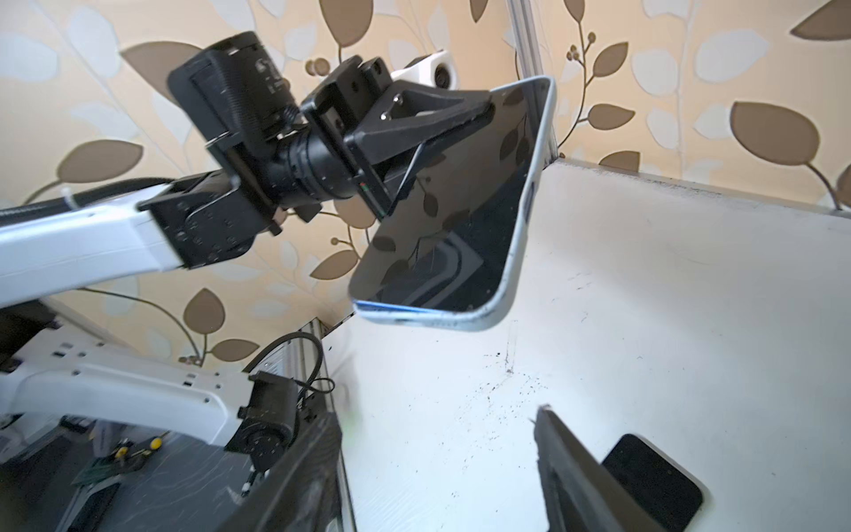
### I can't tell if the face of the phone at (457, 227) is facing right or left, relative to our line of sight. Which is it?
Left

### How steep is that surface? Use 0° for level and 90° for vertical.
9°

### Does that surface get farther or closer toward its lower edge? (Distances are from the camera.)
Closer

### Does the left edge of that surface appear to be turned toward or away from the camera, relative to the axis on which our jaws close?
Away

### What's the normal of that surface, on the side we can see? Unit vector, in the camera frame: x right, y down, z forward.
x=-0.45, y=-0.60, z=-0.66

